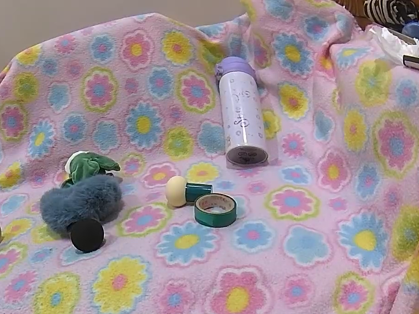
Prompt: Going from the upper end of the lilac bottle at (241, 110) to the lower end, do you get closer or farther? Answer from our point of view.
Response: Closer

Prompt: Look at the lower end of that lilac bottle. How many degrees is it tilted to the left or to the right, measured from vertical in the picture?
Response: Right by 7 degrees

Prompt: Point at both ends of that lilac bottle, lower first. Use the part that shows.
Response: (246, 165) and (232, 56)

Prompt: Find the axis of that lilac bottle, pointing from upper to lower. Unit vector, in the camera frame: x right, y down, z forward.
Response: (0.02, 0.88, -0.47)

